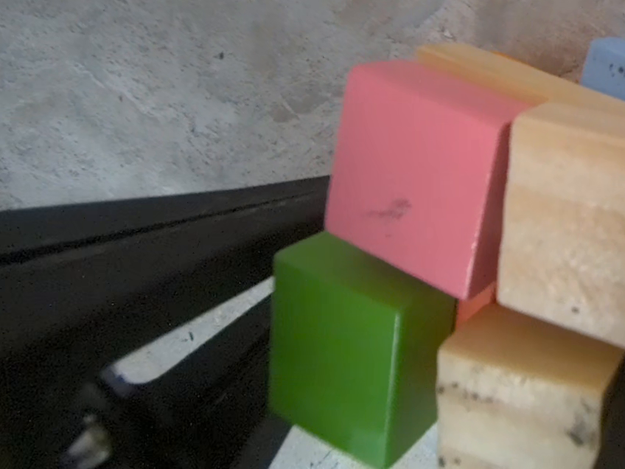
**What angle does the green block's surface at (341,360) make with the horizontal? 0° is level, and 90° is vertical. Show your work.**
Normal (right, down, forward): (-0.77, 0.30, -0.56)
Up: (-0.75, 0.31, -0.58)
Result: 2 degrees

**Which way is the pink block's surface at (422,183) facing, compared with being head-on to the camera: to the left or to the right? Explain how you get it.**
Normal (right, down, forward): (-0.76, 0.27, -0.59)
Result: left

